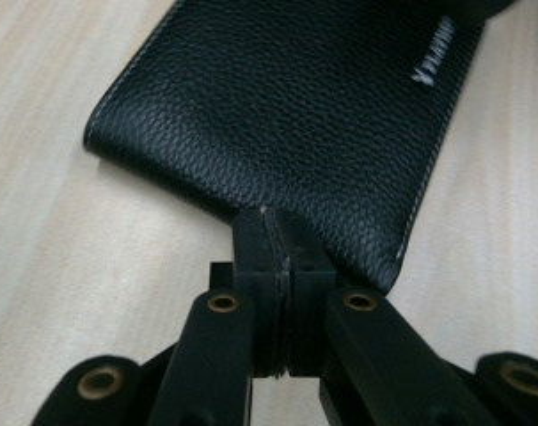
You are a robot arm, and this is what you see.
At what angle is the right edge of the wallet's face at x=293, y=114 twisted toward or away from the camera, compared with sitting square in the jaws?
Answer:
5° away.
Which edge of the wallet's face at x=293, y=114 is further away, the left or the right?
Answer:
Right.
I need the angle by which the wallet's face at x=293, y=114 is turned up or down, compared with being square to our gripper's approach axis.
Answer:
34° up.
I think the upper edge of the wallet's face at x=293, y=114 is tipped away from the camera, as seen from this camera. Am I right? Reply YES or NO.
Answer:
YES
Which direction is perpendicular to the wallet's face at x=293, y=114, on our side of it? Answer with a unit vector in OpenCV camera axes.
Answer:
(0.17, -0.29, -0.94)
